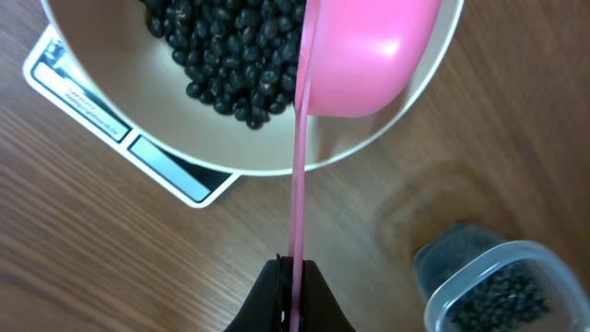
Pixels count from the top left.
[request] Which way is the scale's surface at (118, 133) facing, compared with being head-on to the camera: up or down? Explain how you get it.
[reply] Normal (right, down, forward): (0.05, 0.43, -0.90)
Result: down
